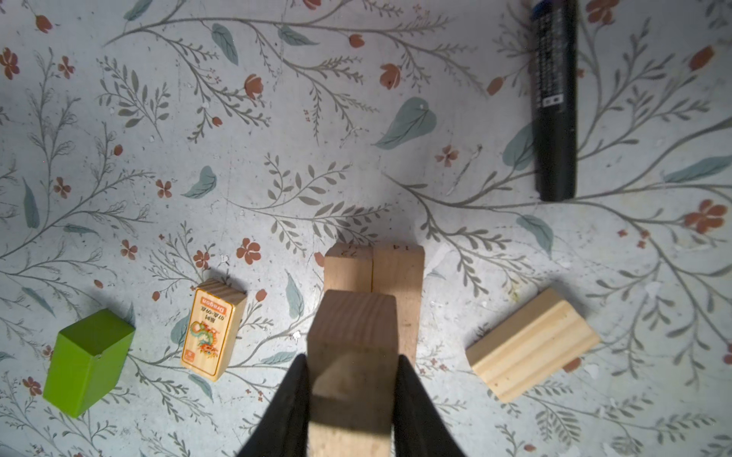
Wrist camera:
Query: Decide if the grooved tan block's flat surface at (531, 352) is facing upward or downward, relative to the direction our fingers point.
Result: up
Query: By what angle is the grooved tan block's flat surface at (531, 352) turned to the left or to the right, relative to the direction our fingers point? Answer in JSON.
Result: {"direction": "left", "degrees": 11}
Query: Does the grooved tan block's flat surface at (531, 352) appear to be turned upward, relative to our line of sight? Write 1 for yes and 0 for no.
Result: 0
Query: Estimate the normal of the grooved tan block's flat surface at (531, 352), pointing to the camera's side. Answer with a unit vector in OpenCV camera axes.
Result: [-0.12, 0.22, -0.97]
